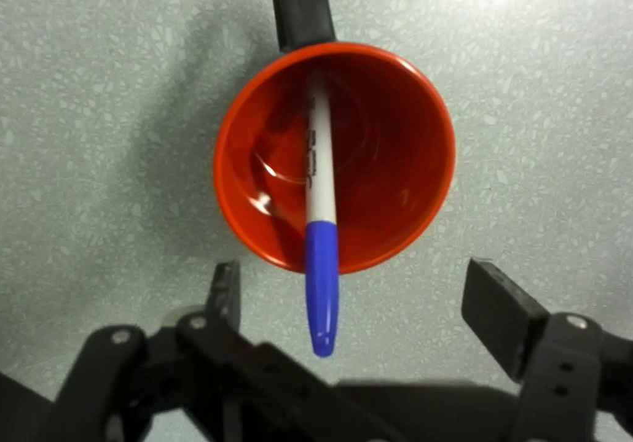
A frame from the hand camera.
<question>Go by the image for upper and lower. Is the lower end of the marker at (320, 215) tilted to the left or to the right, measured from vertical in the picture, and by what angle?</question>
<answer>1° to the right</answer>
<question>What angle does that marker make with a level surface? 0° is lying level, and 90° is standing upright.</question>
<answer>43°</answer>
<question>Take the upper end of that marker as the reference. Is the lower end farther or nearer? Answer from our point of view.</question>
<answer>nearer</answer>
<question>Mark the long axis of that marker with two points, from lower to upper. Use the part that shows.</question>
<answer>(323, 357) and (318, 72)</answer>
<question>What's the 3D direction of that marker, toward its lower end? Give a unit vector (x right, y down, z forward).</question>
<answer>(0.01, 0.95, -0.32)</answer>
